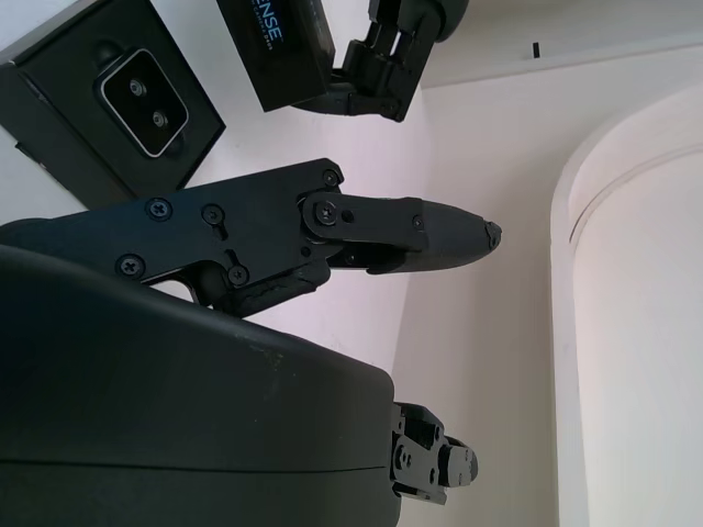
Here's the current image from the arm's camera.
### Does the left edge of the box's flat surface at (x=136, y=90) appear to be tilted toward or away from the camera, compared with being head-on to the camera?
toward

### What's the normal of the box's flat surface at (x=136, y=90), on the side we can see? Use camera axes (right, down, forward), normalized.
[0.91, -0.01, -0.42]

